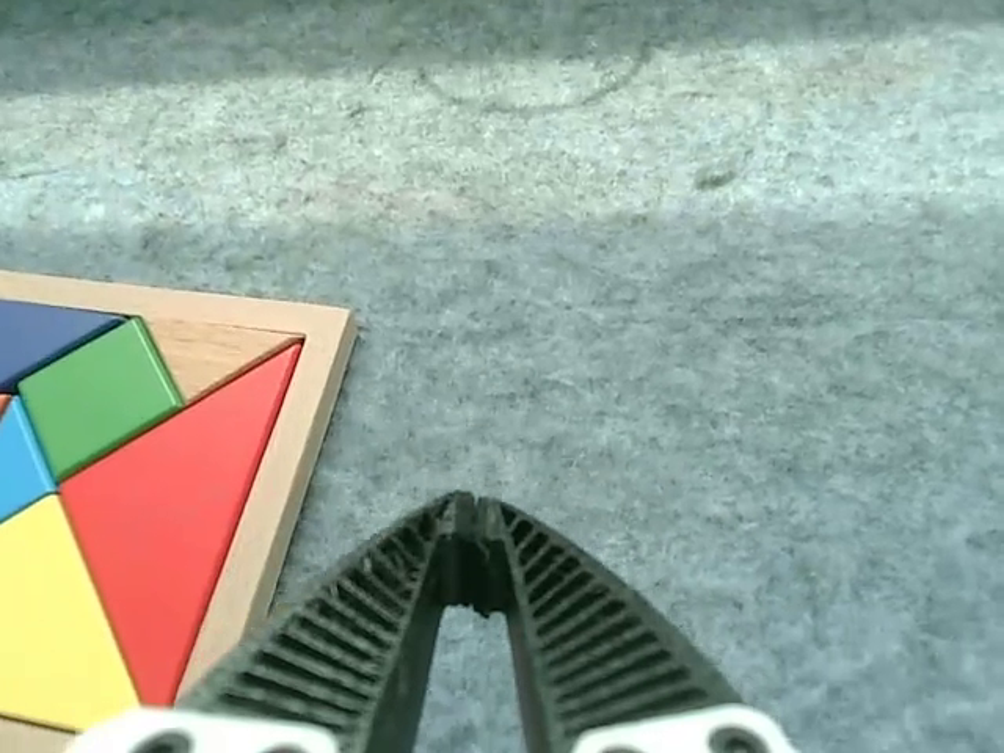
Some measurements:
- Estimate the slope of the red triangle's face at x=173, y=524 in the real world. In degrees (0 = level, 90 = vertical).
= 1°.
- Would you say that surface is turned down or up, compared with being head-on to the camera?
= Up.
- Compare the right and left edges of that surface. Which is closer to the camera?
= The right edge.
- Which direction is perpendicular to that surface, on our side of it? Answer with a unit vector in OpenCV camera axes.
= [-0.09, -0.45, -0.89]
